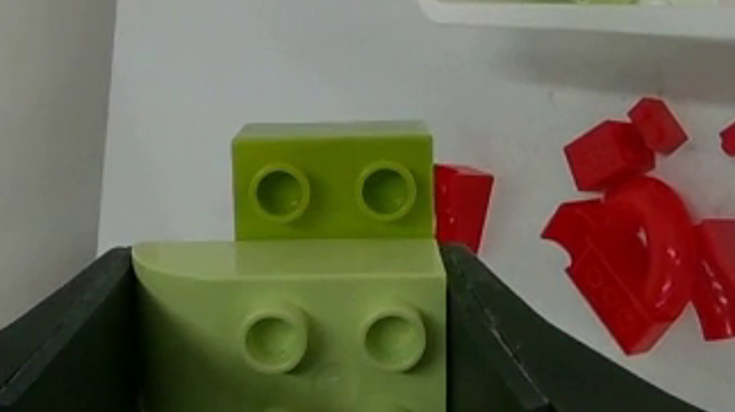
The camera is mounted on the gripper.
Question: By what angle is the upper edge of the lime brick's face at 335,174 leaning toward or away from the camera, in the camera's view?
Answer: 7° toward

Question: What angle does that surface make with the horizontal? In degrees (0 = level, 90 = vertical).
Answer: 53°

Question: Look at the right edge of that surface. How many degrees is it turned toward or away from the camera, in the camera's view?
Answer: 3° toward

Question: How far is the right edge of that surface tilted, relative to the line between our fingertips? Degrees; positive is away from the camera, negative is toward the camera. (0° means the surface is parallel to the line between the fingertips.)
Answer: -3

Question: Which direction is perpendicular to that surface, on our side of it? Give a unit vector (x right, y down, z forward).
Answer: x=-0.01, y=0.16, z=-0.99

